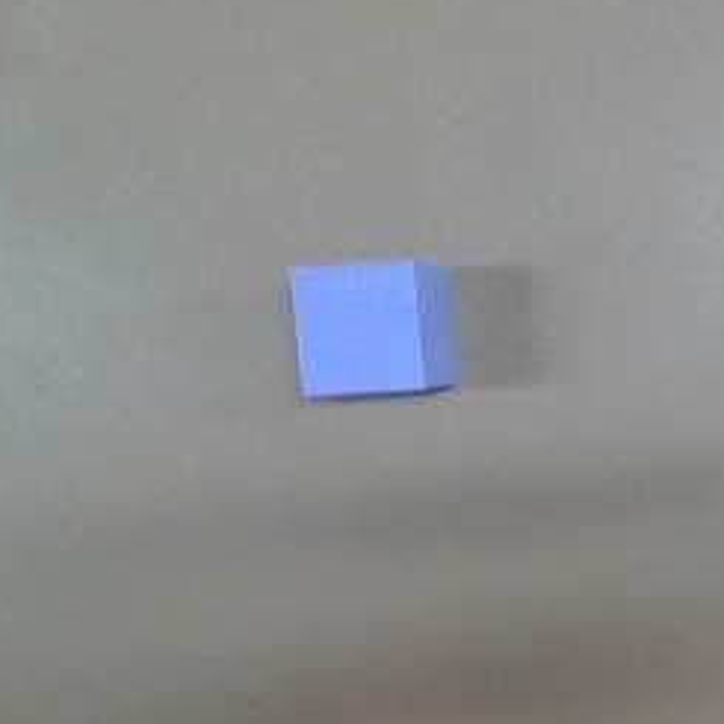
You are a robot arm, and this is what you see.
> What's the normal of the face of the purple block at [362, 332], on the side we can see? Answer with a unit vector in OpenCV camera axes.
x=-0.32, y=0.06, z=-0.95
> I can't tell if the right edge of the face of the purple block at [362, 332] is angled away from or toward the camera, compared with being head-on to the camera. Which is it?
toward
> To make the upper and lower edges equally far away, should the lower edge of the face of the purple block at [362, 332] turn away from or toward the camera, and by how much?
turn it 2° toward the camera
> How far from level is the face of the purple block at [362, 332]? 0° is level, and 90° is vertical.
1°
